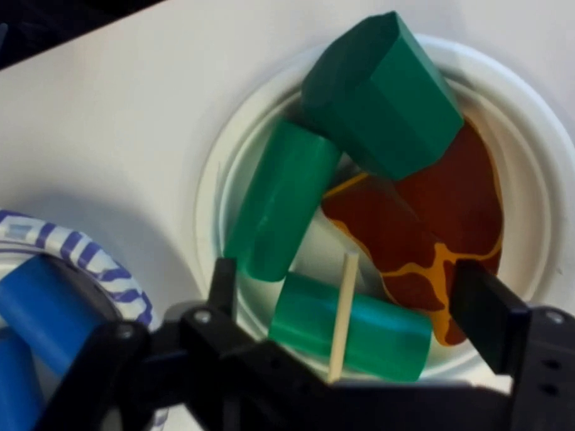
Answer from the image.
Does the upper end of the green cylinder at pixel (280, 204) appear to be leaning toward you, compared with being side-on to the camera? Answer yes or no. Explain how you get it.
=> Ends: upper (313, 132); lower (247, 275)
Axis, lower to upper (right, down, forward): [0.41, -0.89, -0.18]
Result: Yes
